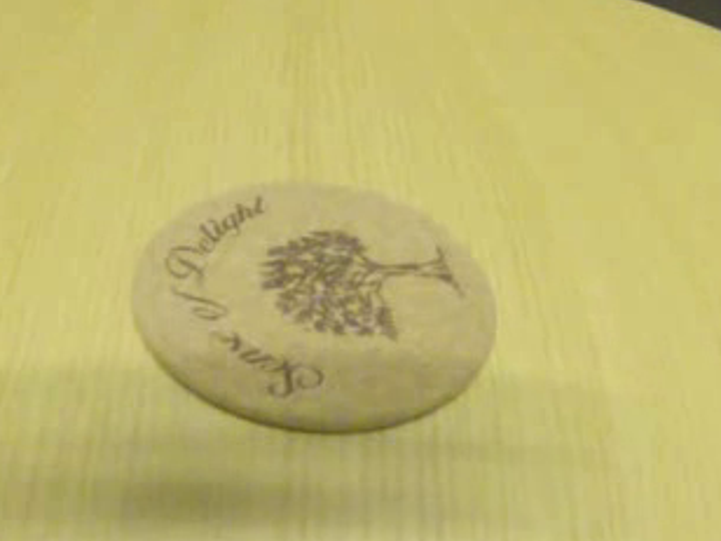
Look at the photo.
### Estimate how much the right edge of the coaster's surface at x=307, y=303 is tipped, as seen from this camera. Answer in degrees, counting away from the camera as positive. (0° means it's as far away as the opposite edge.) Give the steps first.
Normal (right, down, forward): x=0.15, y=-0.68, z=-0.71
Result: 7

